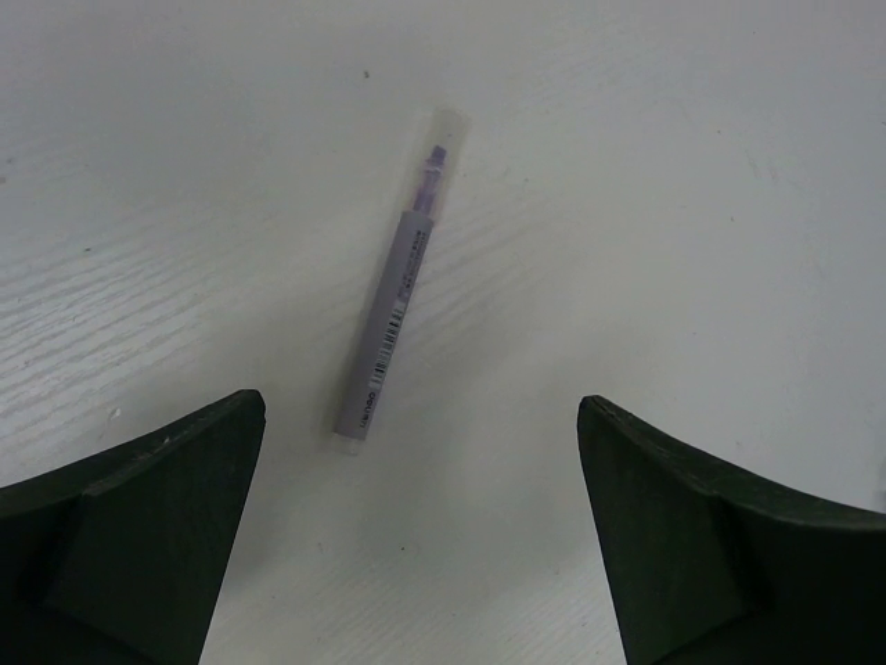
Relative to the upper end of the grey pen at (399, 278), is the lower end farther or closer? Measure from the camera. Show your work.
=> Ends: lower (347, 438); upper (454, 111)
Axis, upper to lower (right, down, forward): [-0.30, 0.95, -0.13]
Result: Closer.
